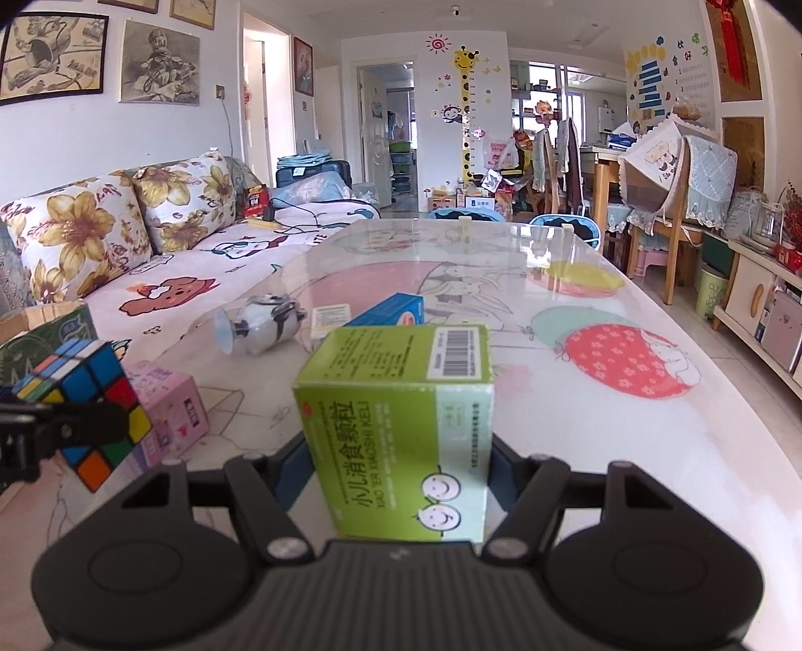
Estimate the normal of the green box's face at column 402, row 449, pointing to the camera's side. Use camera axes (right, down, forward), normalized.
x=-0.14, y=0.29, z=-0.95
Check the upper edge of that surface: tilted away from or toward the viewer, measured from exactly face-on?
Toward.
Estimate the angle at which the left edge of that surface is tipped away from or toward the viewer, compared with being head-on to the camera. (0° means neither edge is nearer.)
Away by 10°.
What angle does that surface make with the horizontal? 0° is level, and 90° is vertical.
82°.
